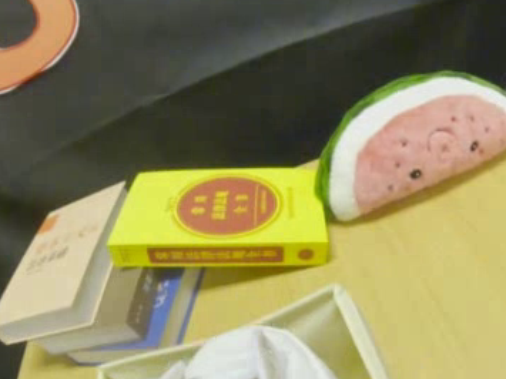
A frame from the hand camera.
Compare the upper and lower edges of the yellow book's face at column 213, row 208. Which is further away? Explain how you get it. Normal (right, down, forward): x=-0.04, y=-0.78, z=-0.62
Result: The upper edge.
